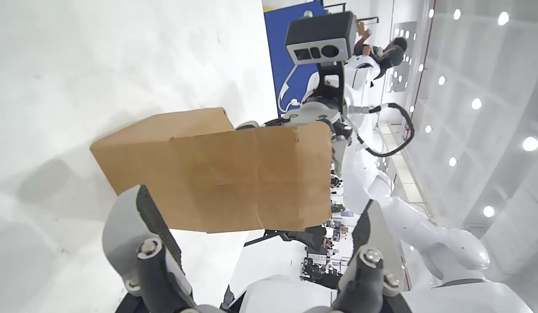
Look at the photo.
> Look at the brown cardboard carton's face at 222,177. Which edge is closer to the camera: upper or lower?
The upper edge.
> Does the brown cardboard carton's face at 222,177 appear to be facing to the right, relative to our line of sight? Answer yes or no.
No.
